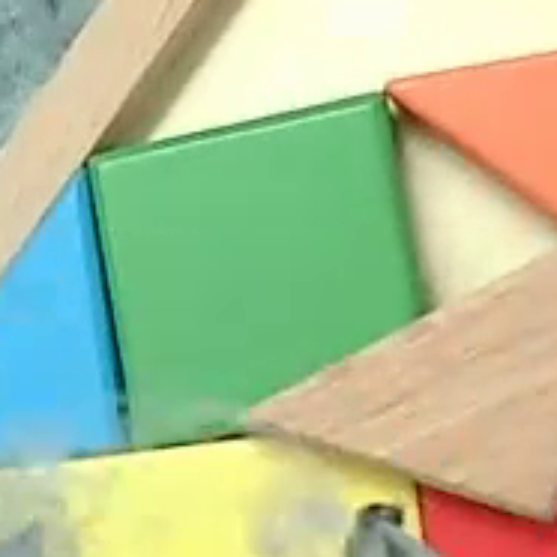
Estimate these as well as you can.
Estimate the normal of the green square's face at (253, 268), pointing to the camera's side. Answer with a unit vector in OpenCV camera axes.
x=-0.16, y=-0.10, z=-0.98
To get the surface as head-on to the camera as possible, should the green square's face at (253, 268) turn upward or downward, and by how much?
Turn it down by 6 degrees.
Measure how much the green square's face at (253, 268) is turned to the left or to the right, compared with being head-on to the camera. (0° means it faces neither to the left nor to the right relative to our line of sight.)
Left by 10 degrees.
